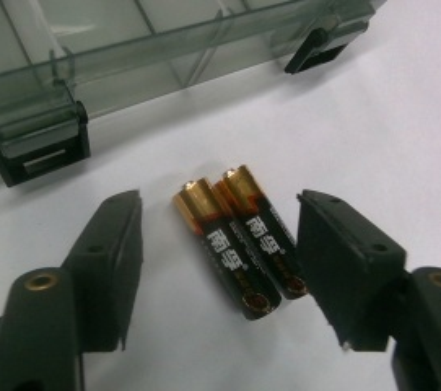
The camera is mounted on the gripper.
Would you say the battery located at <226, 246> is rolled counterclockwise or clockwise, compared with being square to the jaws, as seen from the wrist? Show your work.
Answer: Ends: upper <187, 182>; lower <266, 314>
Axis, lower to upper (right, down, forward): [-0.52, -0.85, 0.06]
Fingers: [-0.09, -0.30, 0.95]
Result: CCW
